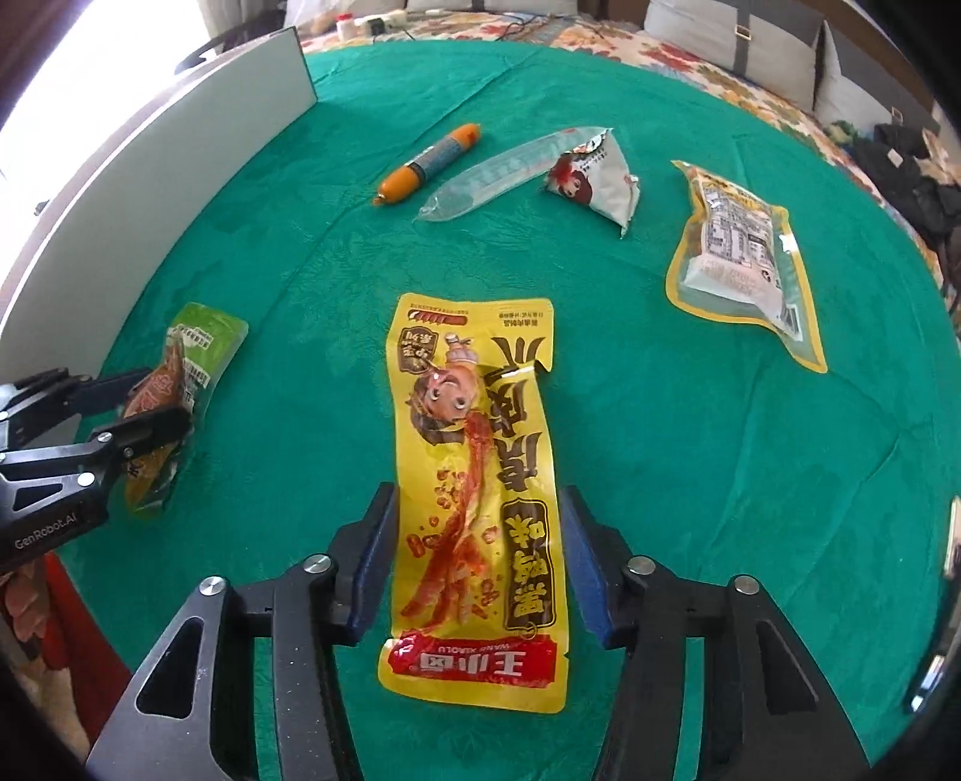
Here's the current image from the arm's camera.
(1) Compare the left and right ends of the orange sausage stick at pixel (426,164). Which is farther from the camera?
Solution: right
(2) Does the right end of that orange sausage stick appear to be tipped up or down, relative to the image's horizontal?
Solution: up
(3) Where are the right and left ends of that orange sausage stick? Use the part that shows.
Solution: (480,127) and (375,205)
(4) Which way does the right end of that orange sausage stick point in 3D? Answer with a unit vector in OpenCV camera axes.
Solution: [0.57, -0.78, 0.26]
